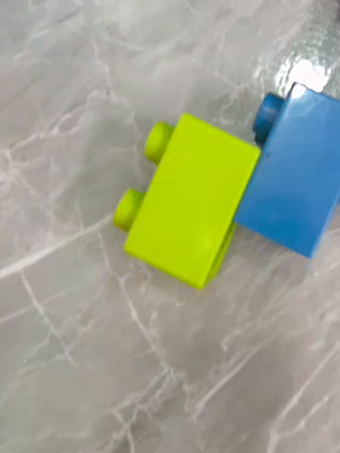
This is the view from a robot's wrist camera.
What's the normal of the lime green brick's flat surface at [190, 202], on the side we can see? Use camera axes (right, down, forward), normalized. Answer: (-0.17, -0.01, -0.99)
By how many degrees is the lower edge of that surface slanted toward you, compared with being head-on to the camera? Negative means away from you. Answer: 3
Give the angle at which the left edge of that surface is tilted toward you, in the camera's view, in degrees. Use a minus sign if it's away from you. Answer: -8
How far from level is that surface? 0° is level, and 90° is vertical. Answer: 1°.
